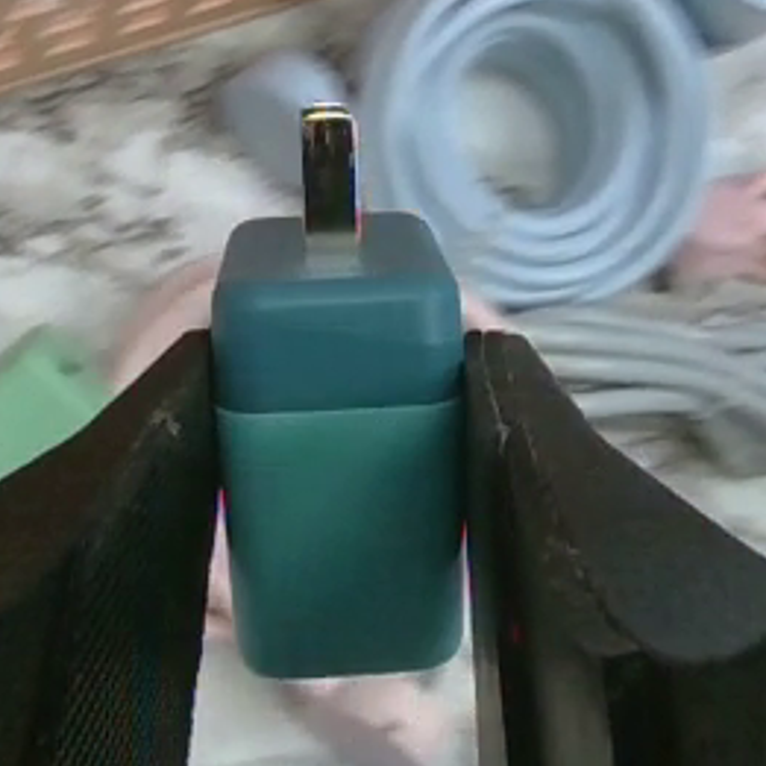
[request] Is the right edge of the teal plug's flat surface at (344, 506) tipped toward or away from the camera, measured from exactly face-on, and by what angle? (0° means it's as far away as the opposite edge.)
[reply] away by 4°
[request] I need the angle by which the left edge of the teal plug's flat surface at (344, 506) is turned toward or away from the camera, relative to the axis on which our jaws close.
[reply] toward by 5°
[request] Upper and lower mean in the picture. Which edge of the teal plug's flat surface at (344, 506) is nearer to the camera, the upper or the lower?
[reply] upper
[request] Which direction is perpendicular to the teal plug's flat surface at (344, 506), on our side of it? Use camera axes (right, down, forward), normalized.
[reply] [0.08, 0.37, -0.93]
